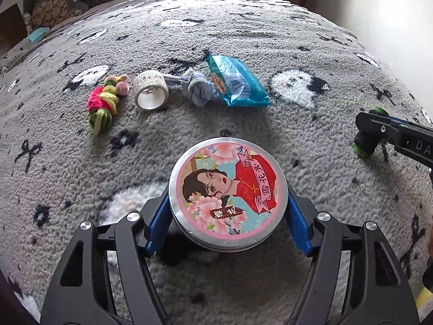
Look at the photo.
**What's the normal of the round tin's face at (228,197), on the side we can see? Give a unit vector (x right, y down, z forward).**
[0.06, -0.50, -0.86]

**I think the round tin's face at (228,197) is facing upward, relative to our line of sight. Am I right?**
Yes.

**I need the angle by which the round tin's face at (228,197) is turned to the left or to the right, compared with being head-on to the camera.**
Right by 7 degrees.

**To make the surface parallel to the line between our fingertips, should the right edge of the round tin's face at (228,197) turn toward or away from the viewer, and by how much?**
Turn it toward the viewer by 6 degrees.

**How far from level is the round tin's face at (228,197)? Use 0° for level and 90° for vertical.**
4 degrees.

